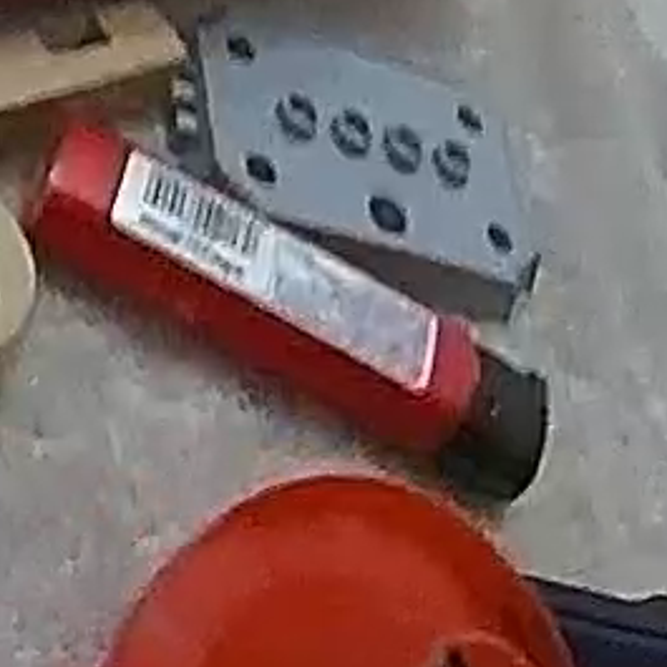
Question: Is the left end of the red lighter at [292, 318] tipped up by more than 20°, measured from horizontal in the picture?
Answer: Yes.

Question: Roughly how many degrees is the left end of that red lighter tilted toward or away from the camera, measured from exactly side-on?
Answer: 17° toward.

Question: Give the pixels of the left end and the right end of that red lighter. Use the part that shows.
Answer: [36, 177] and [541, 463]

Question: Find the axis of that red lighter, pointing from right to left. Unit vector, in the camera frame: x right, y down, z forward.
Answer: x=-0.83, y=-0.45, z=-0.31

